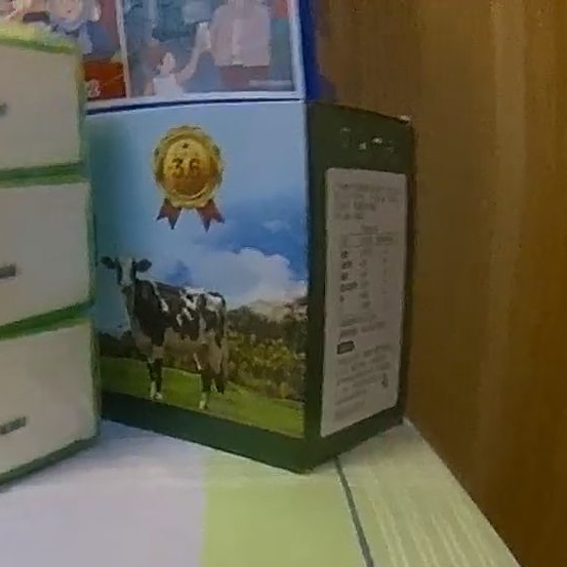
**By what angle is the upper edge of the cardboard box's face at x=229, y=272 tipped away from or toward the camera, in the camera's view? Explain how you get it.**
Normal (right, down, forward): [-0.52, 0.11, -0.85]
Result: Toward the camera by 8 degrees.

